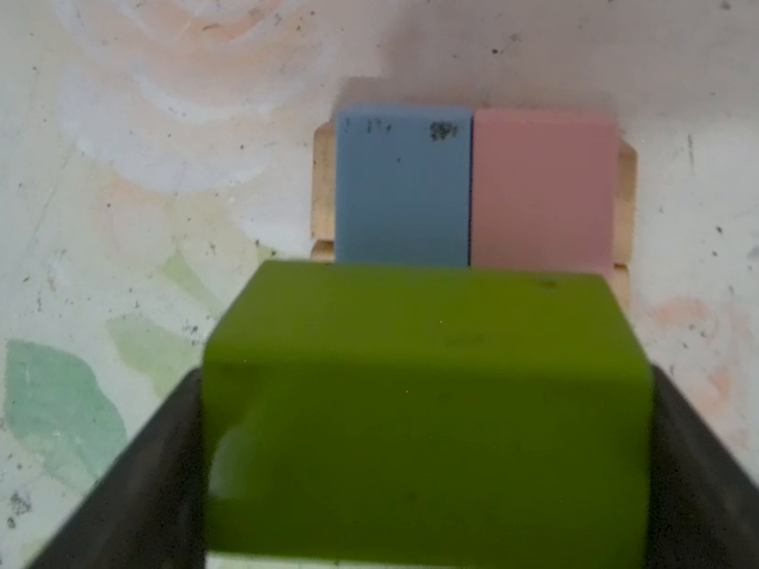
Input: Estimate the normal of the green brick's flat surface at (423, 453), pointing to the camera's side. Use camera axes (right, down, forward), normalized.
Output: (-0.11, 0.28, -0.95)
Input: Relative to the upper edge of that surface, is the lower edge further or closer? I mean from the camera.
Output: further
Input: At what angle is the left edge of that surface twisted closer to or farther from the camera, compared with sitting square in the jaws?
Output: 3 degrees farther from the camera
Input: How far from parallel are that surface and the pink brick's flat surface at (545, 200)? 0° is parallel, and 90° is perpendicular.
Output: 8 degrees
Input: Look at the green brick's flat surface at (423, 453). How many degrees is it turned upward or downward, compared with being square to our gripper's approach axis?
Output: 30 degrees upward
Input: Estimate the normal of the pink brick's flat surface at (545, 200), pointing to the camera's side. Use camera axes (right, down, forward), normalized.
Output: (-0.17, 0.39, -0.90)
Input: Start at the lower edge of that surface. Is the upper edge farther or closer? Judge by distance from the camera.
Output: closer
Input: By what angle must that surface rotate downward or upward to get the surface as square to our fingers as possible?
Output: turn it 23 degrees downward
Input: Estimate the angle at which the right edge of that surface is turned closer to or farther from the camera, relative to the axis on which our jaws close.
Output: 7 degrees closer to the camera
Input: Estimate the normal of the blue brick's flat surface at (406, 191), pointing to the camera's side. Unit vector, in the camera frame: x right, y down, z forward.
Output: (-0.14, 0.39, -0.91)
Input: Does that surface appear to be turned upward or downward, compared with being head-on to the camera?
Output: downward
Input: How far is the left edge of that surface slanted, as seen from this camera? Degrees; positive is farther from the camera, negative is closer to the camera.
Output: 6
